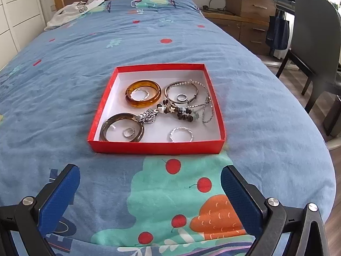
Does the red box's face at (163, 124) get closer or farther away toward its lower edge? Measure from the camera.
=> Closer
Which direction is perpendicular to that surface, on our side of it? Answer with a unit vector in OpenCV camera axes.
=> [-0.02, -0.60, -0.80]
